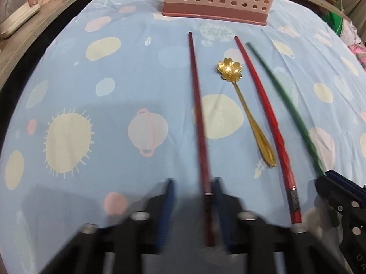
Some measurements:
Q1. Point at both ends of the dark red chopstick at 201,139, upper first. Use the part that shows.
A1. 190,31 and 210,246

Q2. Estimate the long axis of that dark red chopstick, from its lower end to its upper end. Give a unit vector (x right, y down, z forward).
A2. x=-0.04, y=-0.91, z=0.42

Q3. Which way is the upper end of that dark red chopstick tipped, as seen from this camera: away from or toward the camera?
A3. Away from the camera.

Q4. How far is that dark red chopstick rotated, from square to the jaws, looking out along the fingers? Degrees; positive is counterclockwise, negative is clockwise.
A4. 5

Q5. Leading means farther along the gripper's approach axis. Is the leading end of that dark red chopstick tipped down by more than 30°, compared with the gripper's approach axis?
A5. No.

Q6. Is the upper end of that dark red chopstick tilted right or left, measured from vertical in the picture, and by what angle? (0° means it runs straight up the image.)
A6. Left by 6°.

